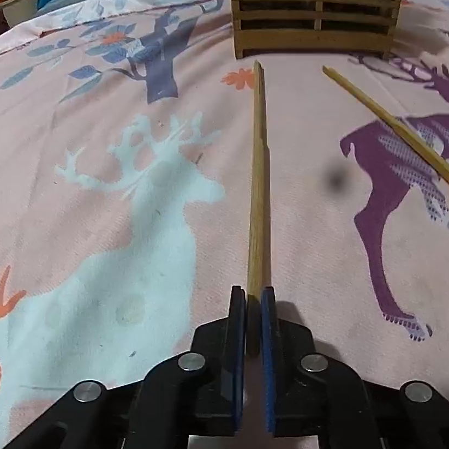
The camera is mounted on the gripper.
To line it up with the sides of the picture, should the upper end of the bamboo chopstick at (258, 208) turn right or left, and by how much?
turn it left by 1 degree
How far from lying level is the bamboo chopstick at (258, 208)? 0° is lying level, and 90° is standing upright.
2 degrees
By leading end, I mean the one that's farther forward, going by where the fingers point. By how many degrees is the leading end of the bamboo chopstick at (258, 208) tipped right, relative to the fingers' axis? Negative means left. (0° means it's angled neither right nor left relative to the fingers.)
2
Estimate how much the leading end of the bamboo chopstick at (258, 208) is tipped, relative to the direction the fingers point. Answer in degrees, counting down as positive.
-37
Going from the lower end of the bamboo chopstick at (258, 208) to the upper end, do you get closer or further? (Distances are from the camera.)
further
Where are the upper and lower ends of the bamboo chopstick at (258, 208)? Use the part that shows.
(261, 61) and (255, 356)
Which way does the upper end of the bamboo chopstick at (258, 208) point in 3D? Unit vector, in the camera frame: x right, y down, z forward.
x=0.08, y=-0.81, z=0.59
